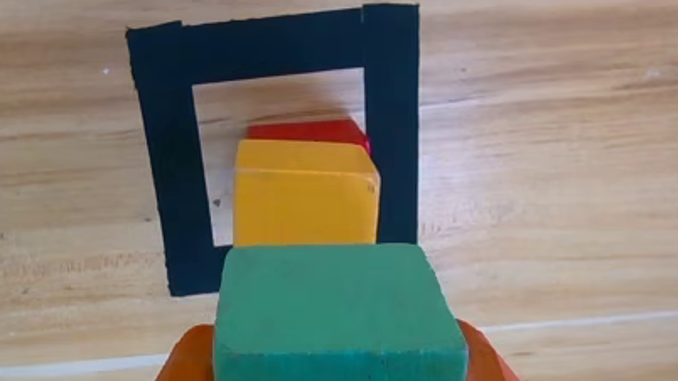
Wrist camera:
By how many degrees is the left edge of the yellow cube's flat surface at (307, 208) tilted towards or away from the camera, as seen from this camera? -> Towards by 3 degrees
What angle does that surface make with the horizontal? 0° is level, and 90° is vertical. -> 1 degree
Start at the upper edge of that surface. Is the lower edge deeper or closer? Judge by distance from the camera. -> Deeper
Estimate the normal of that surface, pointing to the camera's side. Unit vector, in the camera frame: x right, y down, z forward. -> (0.09, 0.25, -0.96)
